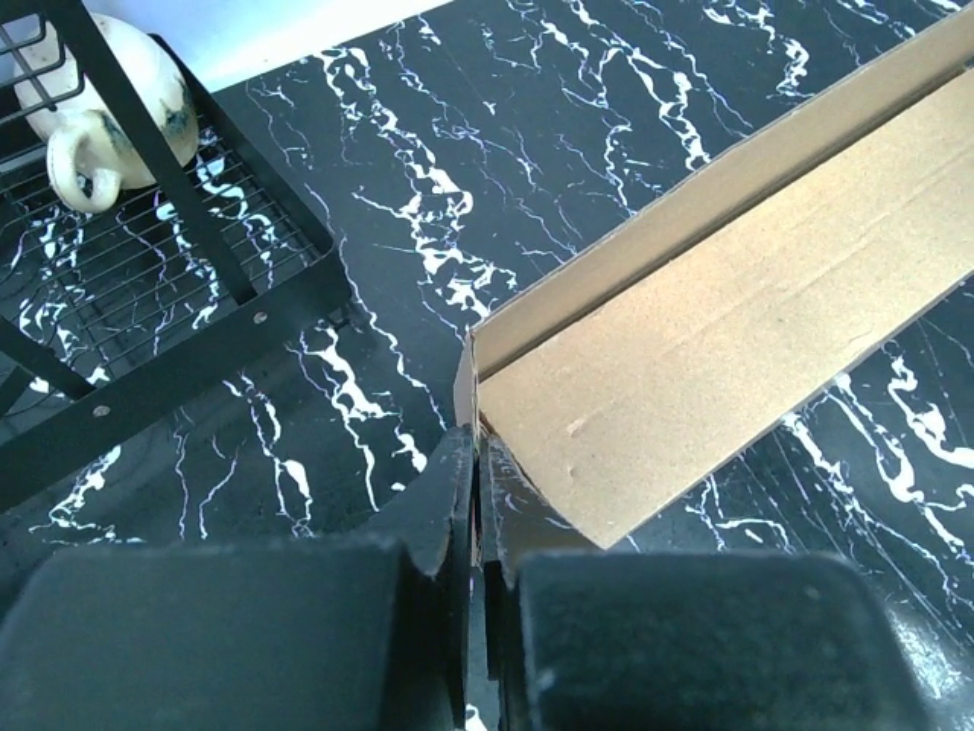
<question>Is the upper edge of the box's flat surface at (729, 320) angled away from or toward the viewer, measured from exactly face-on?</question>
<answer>Away.</answer>
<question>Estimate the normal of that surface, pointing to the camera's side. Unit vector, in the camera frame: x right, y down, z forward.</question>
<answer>x=0.01, y=-0.33, z=-0.95</answer>
